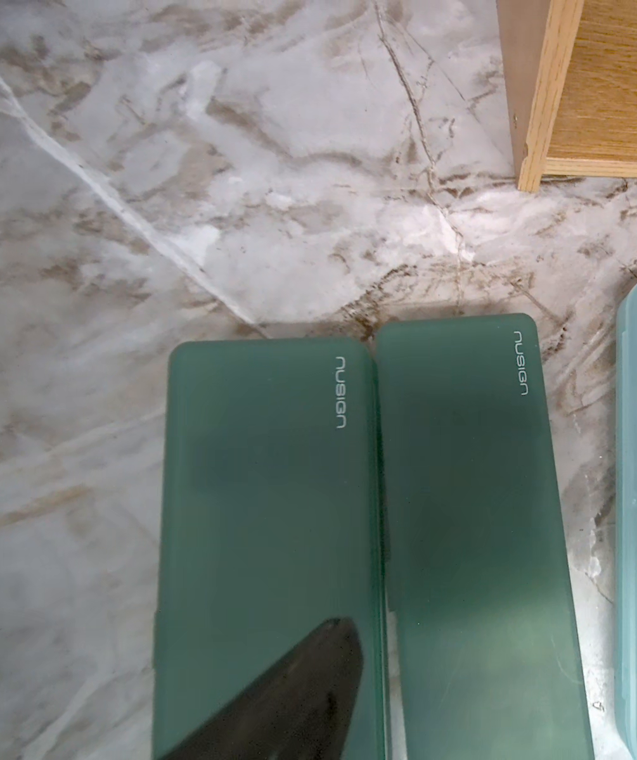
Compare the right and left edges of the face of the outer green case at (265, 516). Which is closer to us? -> Right.
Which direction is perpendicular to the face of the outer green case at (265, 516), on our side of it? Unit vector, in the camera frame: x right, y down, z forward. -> [-0.27, -0.23, -0.94]
